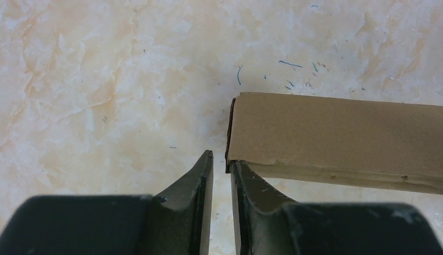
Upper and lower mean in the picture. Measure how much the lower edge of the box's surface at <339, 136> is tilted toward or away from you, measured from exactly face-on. Toward by 29°
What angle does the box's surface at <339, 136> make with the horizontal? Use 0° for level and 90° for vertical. 28°
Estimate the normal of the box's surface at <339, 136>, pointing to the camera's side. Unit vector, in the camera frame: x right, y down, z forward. [-0.04, -0.48, -0.87]
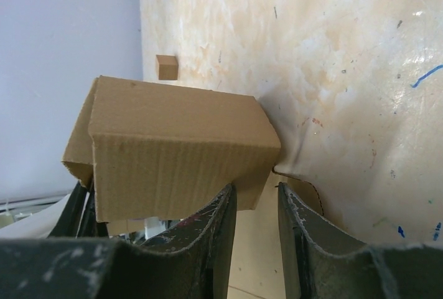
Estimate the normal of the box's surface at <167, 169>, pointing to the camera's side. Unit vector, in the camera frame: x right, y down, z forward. [0.25, 0.60, -0.76]
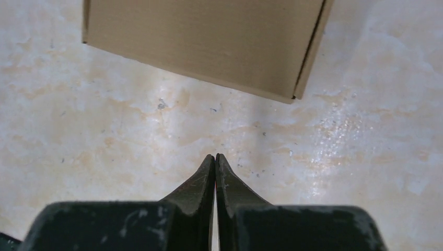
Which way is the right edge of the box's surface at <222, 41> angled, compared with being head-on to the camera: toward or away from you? Toward
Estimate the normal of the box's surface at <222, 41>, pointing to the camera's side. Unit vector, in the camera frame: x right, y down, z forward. [-0.28, 0.24, -0.93]
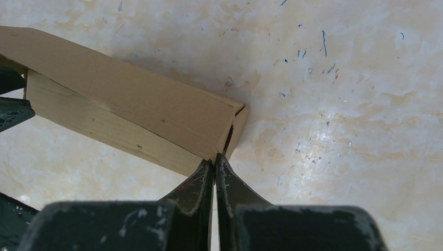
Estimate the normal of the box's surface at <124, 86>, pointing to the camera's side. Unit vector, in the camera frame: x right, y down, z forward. [0.20, -0.74, -0.64]
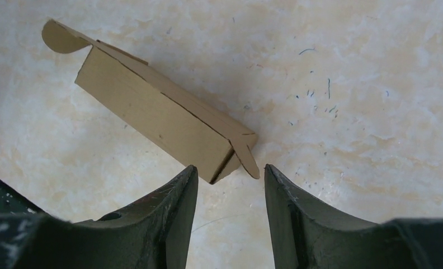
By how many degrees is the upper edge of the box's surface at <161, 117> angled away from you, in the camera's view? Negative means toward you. 0
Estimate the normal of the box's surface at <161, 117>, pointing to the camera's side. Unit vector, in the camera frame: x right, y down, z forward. [-0.31, 0.07, -0.95]
